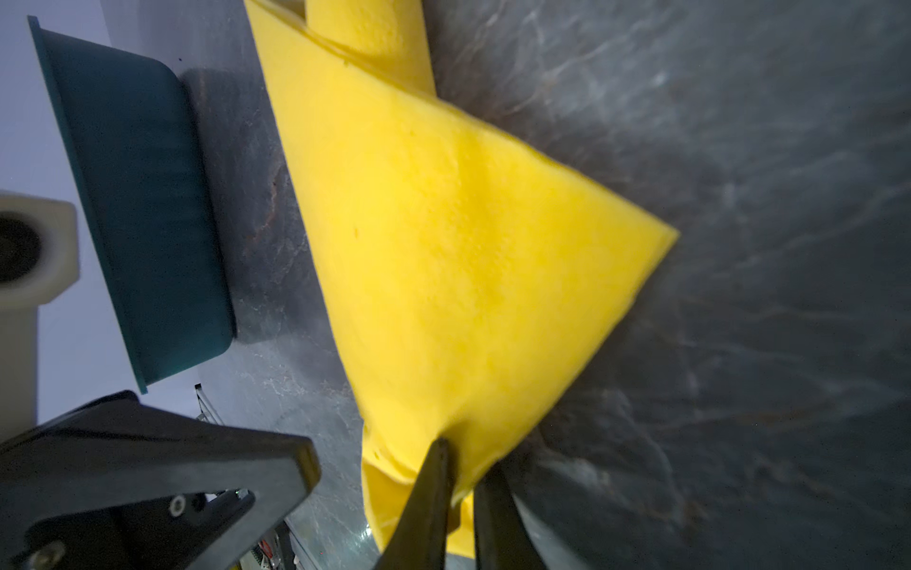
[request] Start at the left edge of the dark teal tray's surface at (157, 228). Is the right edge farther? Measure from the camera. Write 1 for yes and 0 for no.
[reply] 1
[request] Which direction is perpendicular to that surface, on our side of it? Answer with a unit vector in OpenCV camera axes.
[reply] [0.86, 0.17, -0.49]
